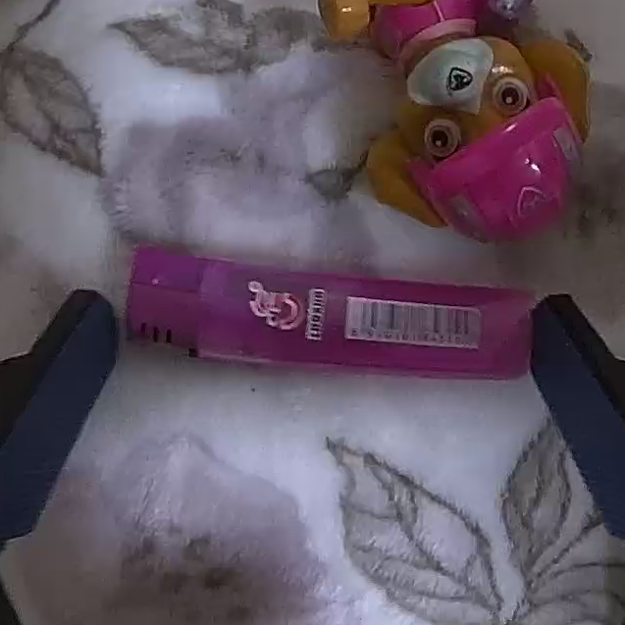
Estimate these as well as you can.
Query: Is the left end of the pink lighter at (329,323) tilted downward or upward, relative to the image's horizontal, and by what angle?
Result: up by 7°
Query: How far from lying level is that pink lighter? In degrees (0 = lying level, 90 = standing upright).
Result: 0°
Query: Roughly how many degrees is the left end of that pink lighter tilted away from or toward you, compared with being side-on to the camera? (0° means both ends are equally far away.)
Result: toward by 5°
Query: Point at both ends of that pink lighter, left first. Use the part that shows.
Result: (126,292) and (533,340)
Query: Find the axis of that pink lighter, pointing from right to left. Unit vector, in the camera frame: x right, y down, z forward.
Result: x=-0.99, y=-0.13, z=-0.05
